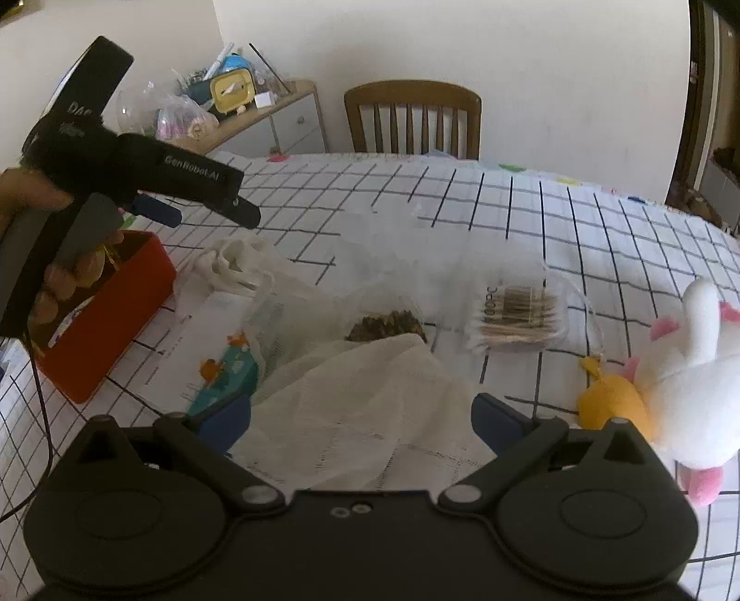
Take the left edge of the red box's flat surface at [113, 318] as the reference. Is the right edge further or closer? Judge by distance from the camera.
Further

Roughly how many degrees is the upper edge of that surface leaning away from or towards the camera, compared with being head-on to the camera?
11° towards

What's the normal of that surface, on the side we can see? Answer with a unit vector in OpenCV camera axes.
[0.92, 0.15, -0.36]

